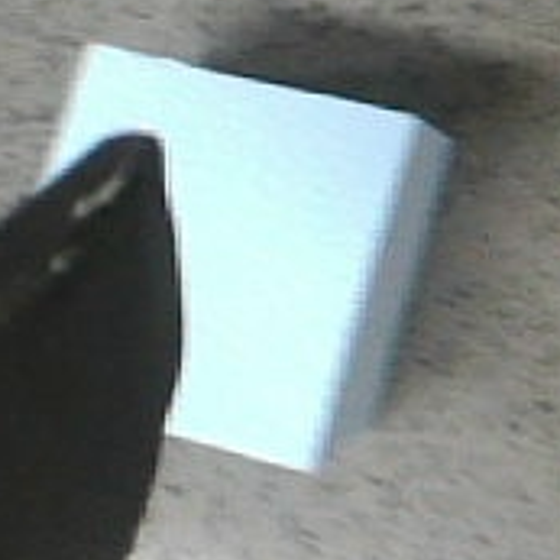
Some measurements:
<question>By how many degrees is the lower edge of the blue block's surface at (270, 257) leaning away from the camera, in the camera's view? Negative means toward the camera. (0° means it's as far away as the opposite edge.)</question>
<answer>-2</answer>
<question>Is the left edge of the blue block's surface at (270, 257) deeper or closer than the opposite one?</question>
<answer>Deeper</answer>
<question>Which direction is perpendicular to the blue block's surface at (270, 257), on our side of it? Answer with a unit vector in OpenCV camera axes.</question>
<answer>x=-0.20, y=-0.02, z=-0.98</answer>
